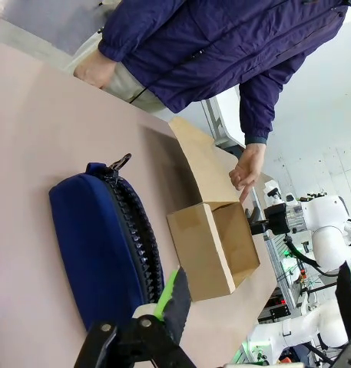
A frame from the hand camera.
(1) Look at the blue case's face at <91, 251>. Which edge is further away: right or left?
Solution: left
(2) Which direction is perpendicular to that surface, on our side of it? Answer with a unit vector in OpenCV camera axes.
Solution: x=-0.27, y=-0.07, z=-0.96
